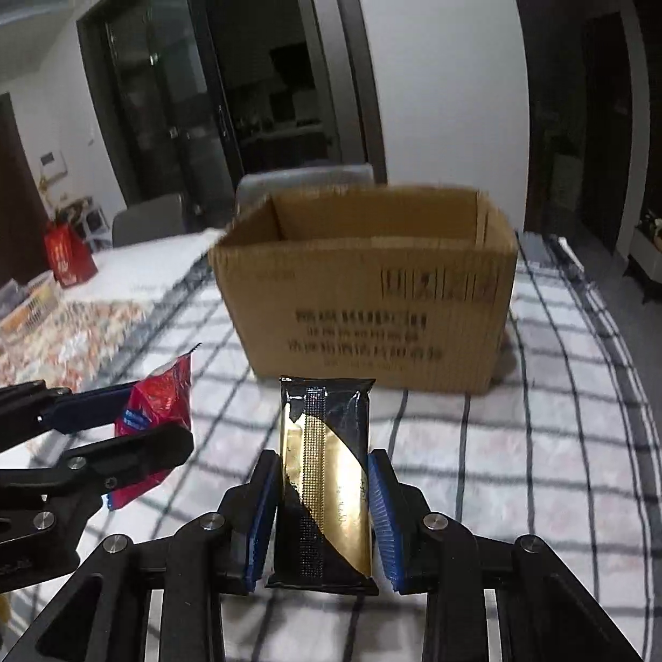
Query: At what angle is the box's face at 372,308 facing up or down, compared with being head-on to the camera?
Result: 38 deg down
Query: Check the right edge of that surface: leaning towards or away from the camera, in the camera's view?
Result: towards
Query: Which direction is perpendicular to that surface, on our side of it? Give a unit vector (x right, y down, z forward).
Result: x=-0.23, y=0.66, z=-0.72
